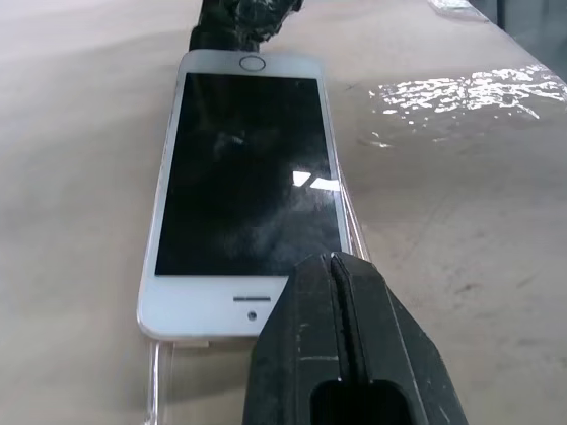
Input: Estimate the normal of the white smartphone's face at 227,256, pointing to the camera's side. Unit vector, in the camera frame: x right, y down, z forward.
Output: [0.03, -0.63, -0.78]
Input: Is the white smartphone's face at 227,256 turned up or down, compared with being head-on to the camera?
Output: Up.
